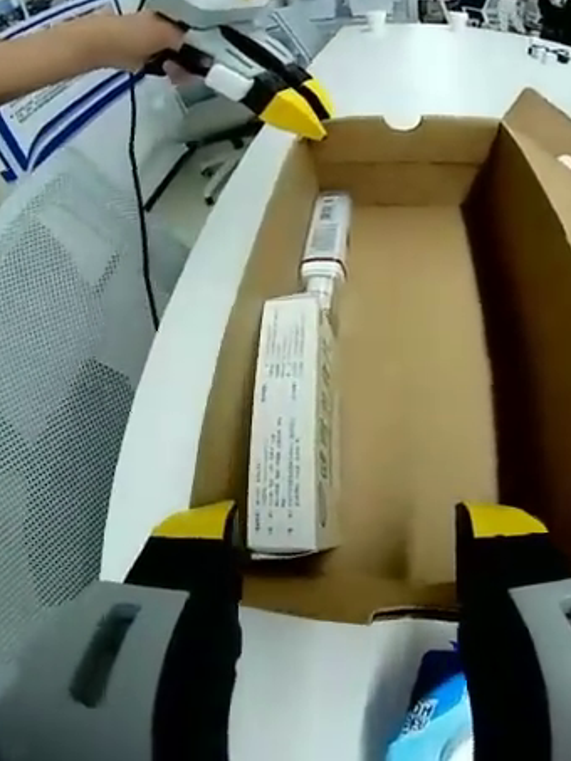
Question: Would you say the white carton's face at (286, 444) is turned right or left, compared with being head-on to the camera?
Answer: Left.

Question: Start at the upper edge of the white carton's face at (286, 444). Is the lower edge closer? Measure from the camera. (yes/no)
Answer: Yes.

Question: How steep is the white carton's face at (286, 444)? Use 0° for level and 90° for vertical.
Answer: 4 degrees.

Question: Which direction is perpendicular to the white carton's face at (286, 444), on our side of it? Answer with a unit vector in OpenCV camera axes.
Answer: x=-0.21, y=-0.42, z=-0.88

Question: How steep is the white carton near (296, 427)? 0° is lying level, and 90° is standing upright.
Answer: 0 degrees.

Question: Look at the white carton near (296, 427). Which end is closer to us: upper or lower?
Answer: The lower end.

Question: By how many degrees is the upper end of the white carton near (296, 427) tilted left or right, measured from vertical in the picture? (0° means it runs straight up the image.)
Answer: Right by 3 degrees.

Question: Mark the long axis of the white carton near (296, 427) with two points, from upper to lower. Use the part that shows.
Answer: (306, 296) and (291, 558)

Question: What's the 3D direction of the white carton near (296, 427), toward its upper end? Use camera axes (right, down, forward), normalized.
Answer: x=0.09, y=-0.91, z=0.41

